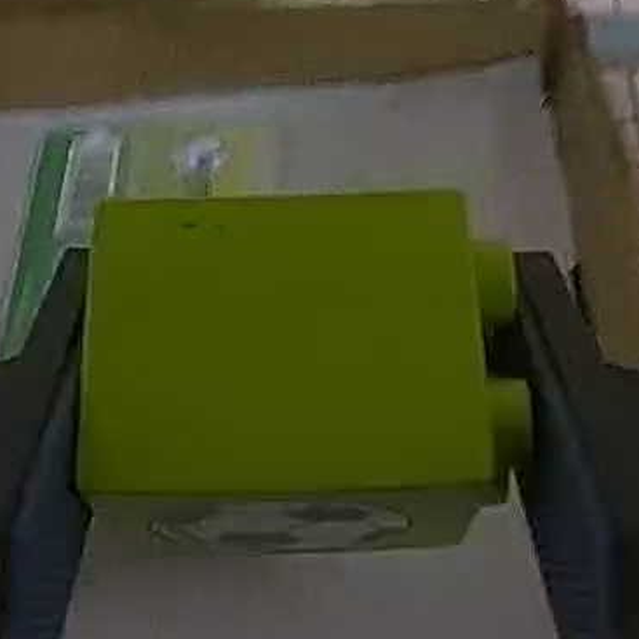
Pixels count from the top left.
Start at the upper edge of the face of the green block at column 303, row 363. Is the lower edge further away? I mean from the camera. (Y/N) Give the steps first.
Normal (right, down, forward): x=0.00, y=-0.35, z=-0.94
Result: N
